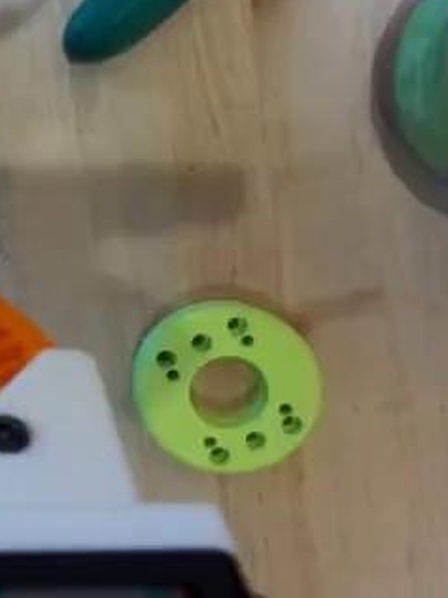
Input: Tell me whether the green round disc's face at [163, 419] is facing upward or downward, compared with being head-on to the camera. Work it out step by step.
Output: Normal (right, down, forward): (0.27, 0.18, -0.95)
Result: downward
